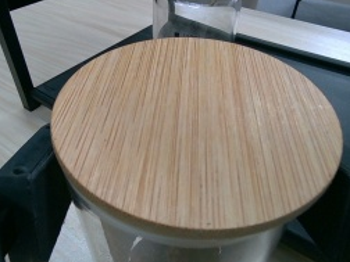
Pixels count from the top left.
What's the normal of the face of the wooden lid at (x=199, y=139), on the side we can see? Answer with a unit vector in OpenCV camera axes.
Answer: x=0.06, y=-0.72, z=-0.69
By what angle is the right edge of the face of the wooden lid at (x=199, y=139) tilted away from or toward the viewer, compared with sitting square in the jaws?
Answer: 0°.
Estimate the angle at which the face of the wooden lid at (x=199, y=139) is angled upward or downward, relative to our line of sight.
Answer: Up by 45°.
